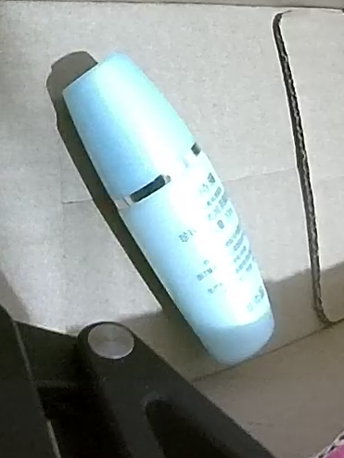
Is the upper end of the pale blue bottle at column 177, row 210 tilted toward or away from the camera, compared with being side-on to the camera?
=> Toward the camera
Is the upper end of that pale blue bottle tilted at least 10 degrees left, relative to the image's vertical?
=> Yes
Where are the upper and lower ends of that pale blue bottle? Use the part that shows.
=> column 92, row 67 and column 249, row 357
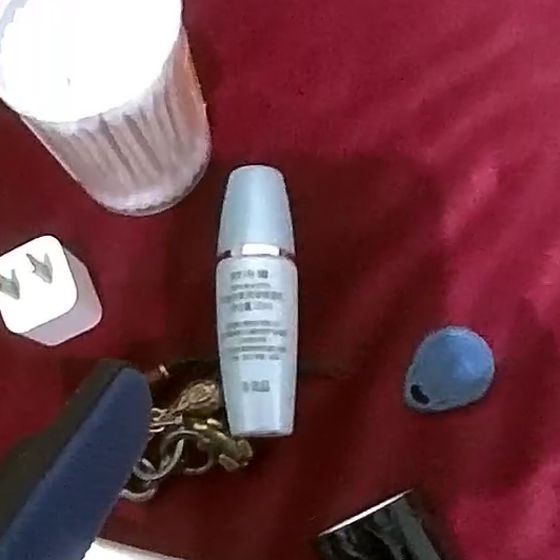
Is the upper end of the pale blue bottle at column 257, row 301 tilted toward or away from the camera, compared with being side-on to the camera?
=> Away from the camera
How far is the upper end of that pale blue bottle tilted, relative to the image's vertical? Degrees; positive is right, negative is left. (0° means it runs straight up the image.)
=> -1
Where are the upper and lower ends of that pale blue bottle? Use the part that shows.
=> column 256, row 164 and column 263, row 437
